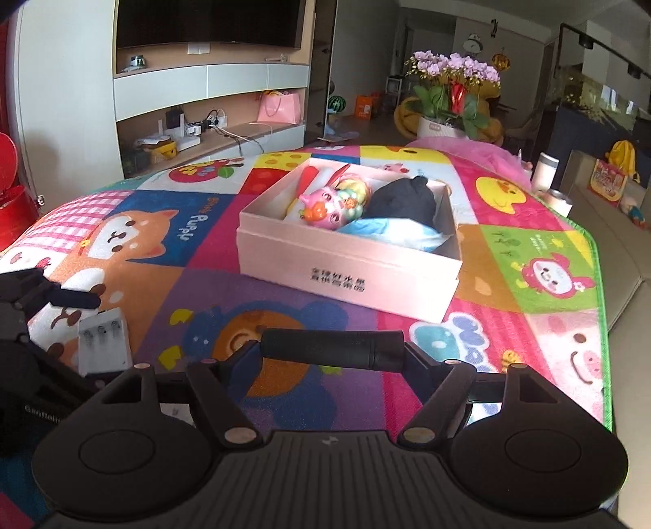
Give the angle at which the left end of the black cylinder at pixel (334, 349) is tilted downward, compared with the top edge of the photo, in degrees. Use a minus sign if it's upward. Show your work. Ends: left (259, 343); right (408, 353)
Result: -4
